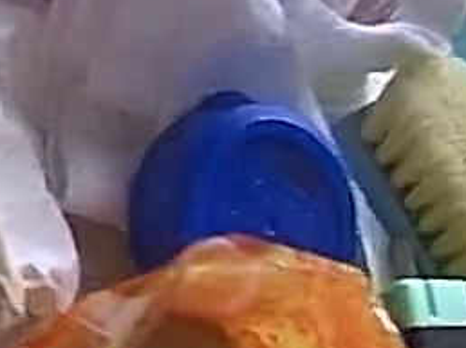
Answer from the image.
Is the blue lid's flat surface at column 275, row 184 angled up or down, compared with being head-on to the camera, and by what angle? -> 3° up.
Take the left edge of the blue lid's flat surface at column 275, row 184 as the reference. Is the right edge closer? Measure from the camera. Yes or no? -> No.
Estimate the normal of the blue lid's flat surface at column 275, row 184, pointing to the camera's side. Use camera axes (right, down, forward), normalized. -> x=0.52, y=-0.05, z=-0.85
